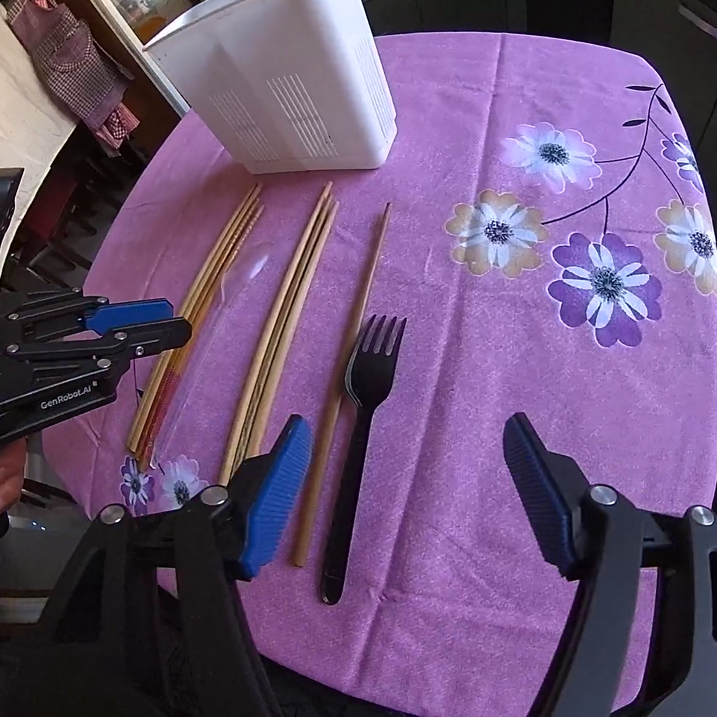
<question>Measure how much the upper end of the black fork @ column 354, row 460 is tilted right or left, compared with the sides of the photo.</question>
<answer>11 degrees right</answer>
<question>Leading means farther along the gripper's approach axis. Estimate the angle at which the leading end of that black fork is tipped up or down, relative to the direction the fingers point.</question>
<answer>62 degrees up</answer>
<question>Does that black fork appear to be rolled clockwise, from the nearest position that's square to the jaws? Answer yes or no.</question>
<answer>yes</answer>
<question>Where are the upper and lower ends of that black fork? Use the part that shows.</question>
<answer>column 383, row 314 and column 328, row 605</answer>
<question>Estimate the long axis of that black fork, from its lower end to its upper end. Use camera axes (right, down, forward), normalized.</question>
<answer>x=0.21, y=-0.97, z=0.13</answer>
